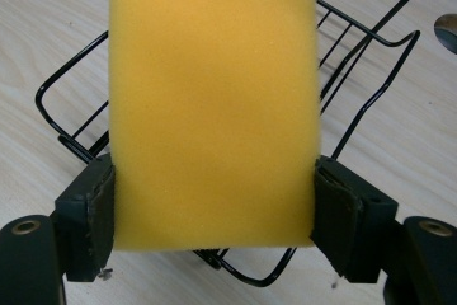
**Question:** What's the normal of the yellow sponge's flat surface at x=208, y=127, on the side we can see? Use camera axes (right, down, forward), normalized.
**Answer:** (0.13, 0.06, -0.99)

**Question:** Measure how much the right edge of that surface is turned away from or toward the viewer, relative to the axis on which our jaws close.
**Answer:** toward by 1°

